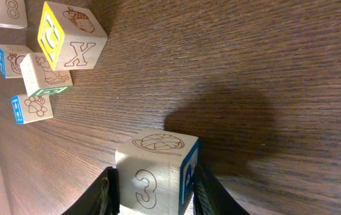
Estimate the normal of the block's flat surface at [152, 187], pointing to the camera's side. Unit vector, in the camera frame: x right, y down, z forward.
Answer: [-0.38, 0.19, -0.91]
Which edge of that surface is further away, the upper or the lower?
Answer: Lower
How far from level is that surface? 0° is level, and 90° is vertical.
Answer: 14 degrees
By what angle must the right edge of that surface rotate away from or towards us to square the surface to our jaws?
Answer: Turn it away from us by 28 degrees
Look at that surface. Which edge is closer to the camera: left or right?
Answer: Right
